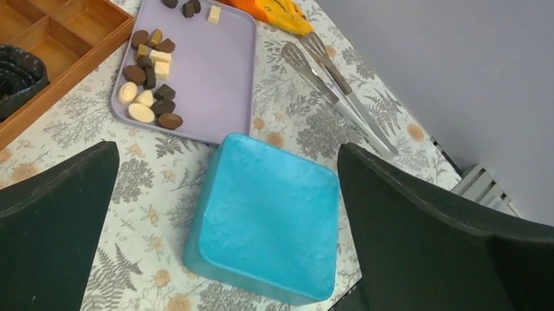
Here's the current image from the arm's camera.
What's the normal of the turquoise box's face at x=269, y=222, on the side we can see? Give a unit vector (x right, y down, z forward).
[0.44, -0.43, -0.79]
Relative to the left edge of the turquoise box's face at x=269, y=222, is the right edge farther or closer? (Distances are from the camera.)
farther
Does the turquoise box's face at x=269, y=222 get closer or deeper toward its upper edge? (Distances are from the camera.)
deeper
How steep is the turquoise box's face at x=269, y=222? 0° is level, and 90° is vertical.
1 deg
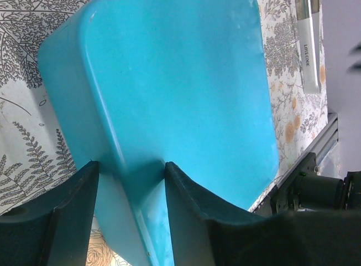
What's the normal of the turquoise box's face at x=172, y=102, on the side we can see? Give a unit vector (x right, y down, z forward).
[0.75, 0.02, -0.66]
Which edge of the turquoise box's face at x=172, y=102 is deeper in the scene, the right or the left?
right
